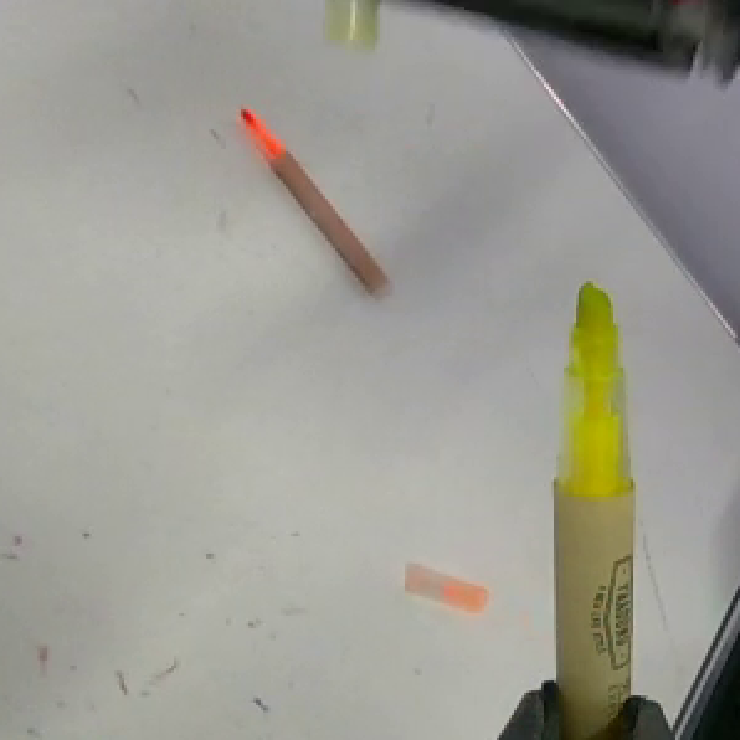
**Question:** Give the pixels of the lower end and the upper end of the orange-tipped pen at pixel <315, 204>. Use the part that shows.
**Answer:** <382, 290> and <241, 111>

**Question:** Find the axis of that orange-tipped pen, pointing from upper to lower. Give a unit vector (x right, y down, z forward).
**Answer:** [0.62, 0.78, -0.09]

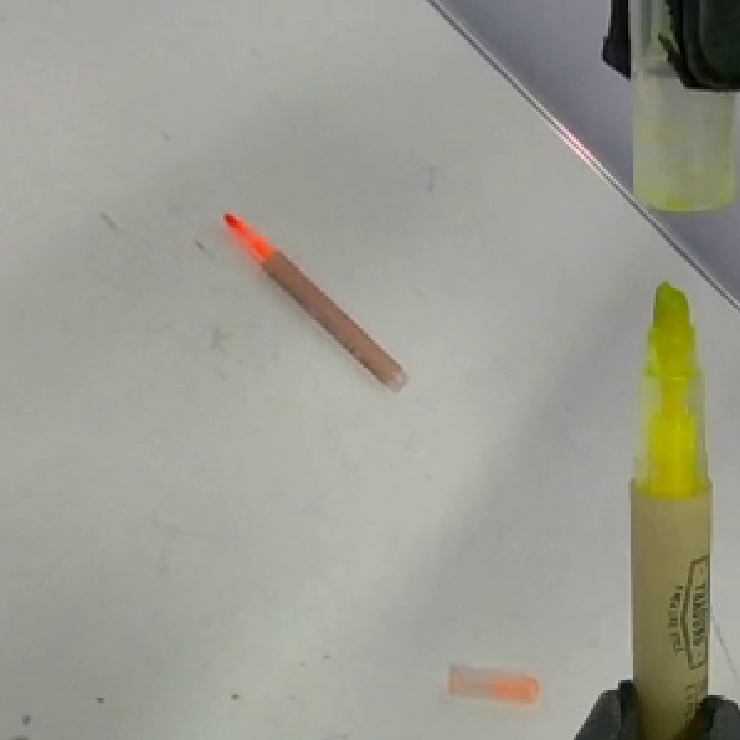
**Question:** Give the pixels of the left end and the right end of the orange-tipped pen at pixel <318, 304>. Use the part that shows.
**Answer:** <225, 216> and <402, 385>

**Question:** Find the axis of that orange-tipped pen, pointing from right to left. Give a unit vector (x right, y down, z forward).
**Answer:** [-0.71, -0.69, 0.17]

